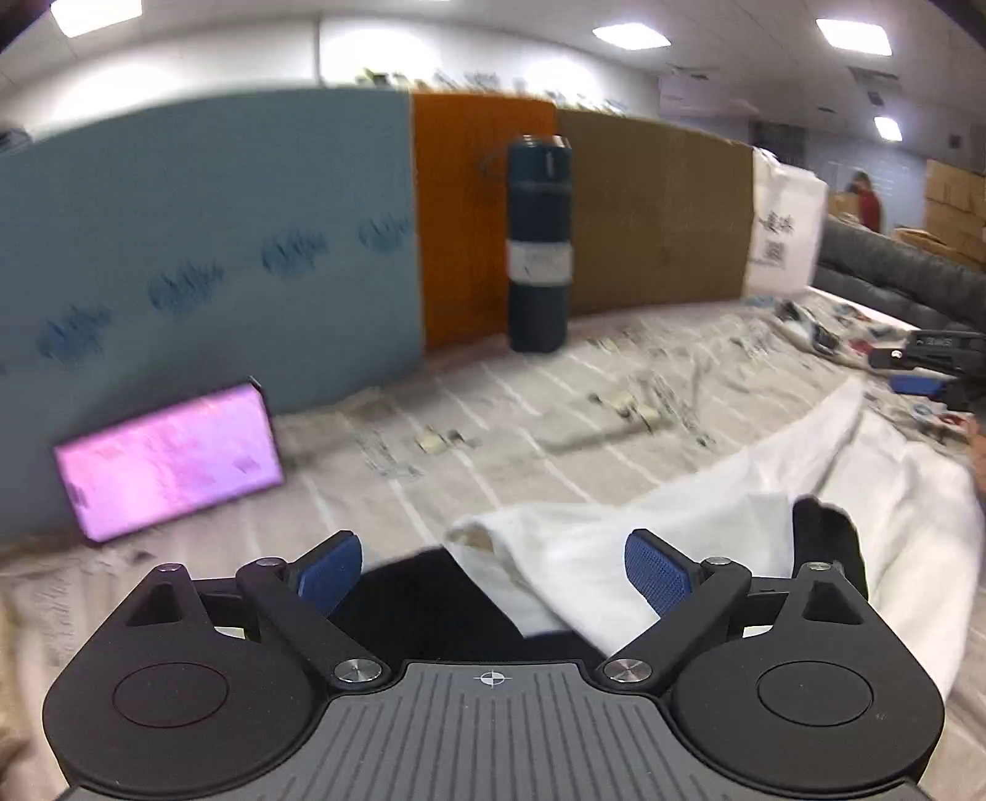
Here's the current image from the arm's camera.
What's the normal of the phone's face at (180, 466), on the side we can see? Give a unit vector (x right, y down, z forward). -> [0.55, 0.00, -0.84]
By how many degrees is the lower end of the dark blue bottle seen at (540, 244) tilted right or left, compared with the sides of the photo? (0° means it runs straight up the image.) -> 0°.
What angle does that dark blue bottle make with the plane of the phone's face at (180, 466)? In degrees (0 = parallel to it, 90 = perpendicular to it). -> 22°.
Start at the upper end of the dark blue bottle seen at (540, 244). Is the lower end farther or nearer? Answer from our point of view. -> Farther.
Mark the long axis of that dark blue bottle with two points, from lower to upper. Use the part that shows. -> (539, 352) and (540, 136)
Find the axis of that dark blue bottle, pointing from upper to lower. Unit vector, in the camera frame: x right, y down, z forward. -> [0.03, 0.89, 0.46]
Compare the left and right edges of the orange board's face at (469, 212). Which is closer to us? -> The left edge.
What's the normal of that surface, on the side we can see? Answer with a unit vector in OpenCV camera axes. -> [0.51, 0.37, -0.78]
